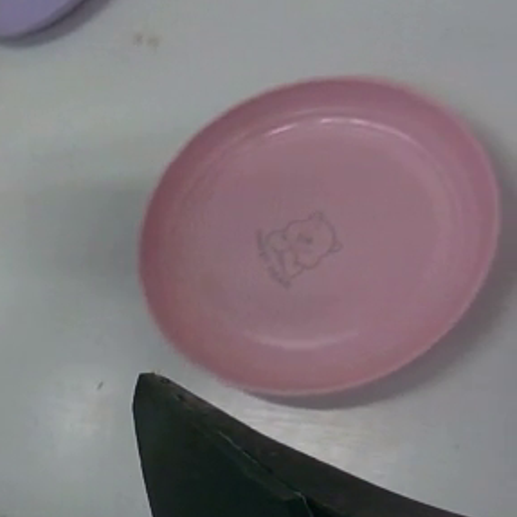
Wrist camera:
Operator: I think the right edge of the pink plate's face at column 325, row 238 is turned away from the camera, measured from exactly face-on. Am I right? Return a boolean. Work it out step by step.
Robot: Normal (right, down, forward): x=-0.27, y=-0.32, z=-0.91
Result: false
